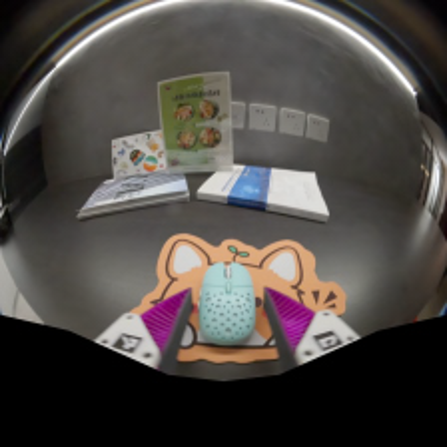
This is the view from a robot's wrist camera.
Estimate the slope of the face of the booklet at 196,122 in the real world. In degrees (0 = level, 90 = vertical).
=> 90 deg
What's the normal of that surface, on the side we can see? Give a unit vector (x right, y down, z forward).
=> [-0.04, 0.57, -0.82]
